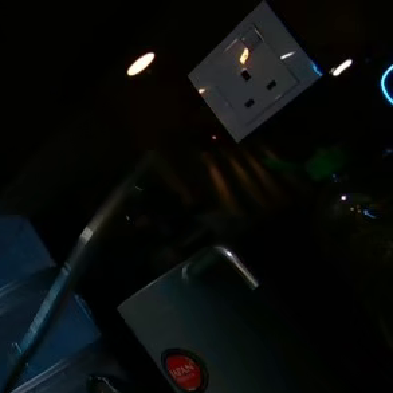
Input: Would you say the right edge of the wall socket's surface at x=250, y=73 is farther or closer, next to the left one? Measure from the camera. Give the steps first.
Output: Normal (right, down, forward): x=-0.43, y=0.18, z=-0.88
Result: closer
